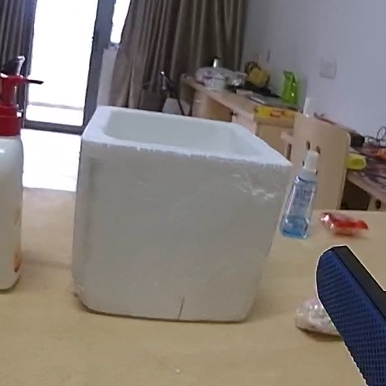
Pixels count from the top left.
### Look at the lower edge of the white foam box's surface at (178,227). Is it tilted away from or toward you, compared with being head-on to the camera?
Away.

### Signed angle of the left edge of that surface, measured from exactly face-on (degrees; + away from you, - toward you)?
-7

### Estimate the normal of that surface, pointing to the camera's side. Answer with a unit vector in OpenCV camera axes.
[0.15, 0.36, -0.92]

